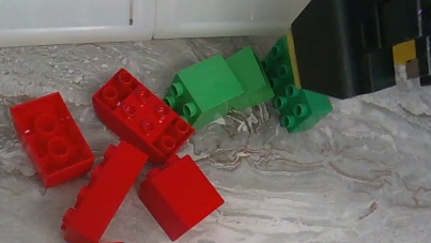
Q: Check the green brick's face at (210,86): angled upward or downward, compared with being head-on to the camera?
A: Up
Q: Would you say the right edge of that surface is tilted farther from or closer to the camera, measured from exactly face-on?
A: Farther
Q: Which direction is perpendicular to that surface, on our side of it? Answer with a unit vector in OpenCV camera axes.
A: (0.37, -0.48, -0.80)
